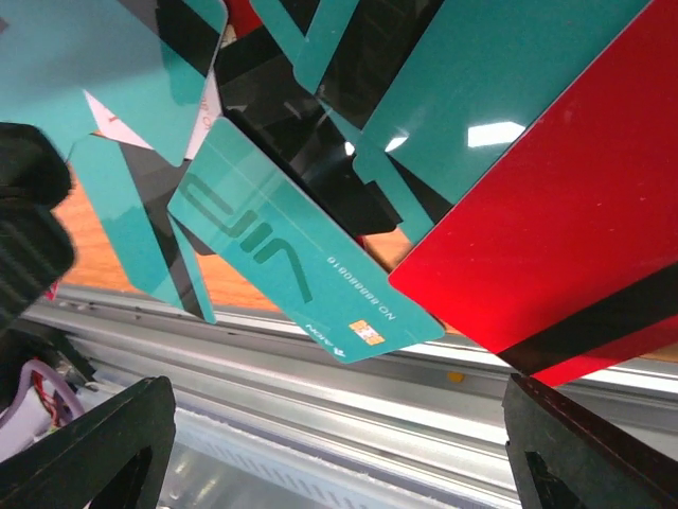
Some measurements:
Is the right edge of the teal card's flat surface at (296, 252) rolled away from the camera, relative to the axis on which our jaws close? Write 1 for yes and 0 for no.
0
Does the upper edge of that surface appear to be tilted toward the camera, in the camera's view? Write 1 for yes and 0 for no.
1
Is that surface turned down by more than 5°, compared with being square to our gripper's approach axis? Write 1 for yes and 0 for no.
1
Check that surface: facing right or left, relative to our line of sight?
left
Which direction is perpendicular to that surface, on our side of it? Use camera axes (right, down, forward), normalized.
(-0.44, 0.63, -0.64)
